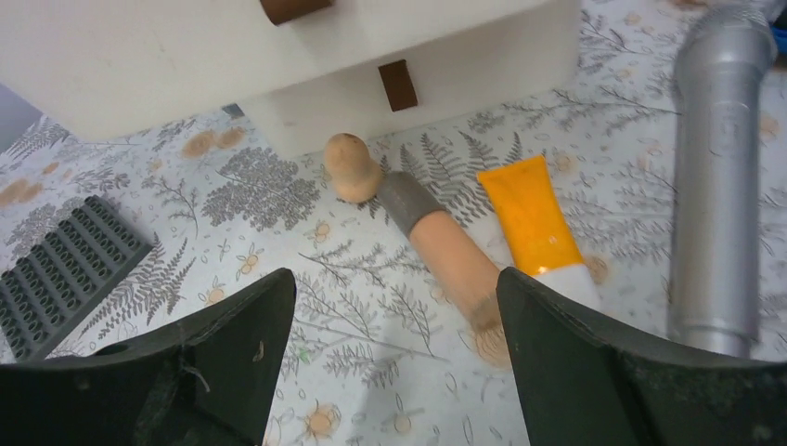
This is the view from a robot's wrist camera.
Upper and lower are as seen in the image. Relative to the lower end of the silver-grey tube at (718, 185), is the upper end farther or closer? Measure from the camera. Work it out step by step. Ends: upper (727, 5); lower (711, 351)
Axis, lower to upper (right, down, forward): (0.33, -0.87, 0.36)
Result: farther
